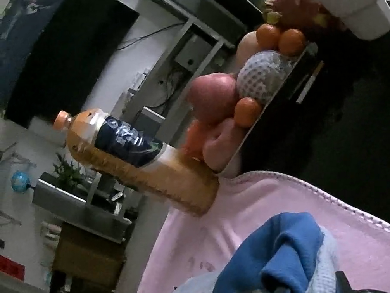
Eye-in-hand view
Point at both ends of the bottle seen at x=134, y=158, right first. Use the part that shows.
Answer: x=215, y=197 and x=56, y=117
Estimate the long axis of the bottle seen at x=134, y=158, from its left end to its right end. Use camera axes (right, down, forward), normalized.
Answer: [0.85, 0.47, 0.25]
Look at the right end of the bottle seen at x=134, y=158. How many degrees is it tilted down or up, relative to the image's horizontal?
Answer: down by 27°
